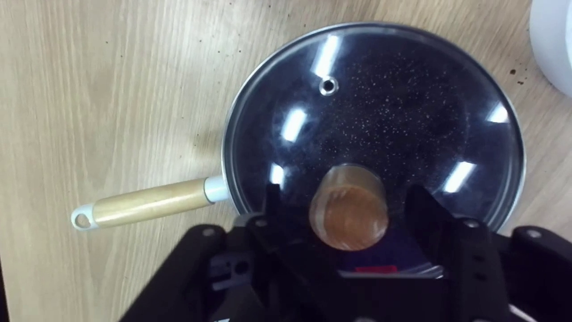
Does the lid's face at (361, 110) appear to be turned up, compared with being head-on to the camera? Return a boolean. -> false
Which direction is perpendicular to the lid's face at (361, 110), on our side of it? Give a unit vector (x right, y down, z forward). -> x=-0.19, y=0.37, z=-0.91
